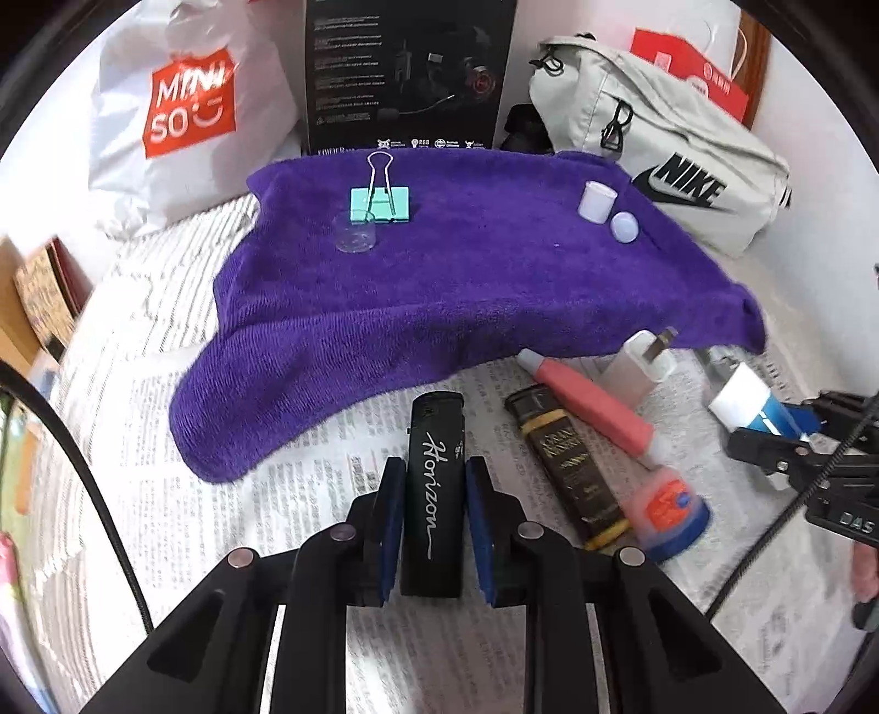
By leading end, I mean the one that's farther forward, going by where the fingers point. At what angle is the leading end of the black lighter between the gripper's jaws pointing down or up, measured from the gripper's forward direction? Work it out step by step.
Ends: upper (x=437, y=391); lower (x=430, y=598)
Axis, lower to upper (right, down, forward): x=0.03, y=-0.80, z=0.60
Fingers: x=-0.03, y=-0.19, z=0.98
Result: Up by 42°.
